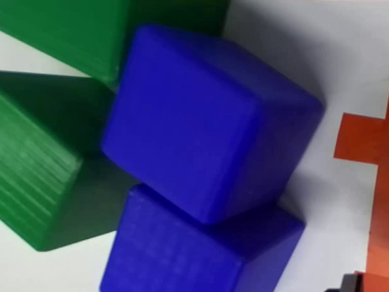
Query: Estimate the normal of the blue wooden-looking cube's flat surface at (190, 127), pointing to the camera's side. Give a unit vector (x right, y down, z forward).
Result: (-0.61, 0.13, -0.79)
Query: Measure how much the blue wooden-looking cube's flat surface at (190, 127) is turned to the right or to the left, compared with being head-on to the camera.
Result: Left by 38°
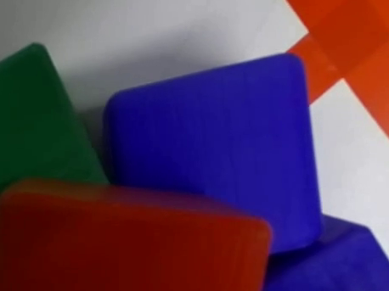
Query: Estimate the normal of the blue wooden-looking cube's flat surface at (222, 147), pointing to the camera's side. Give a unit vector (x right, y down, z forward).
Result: (0.18, 0.01, -0.98)
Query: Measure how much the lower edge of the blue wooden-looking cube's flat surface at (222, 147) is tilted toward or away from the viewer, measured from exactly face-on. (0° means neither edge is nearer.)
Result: Away by 1°
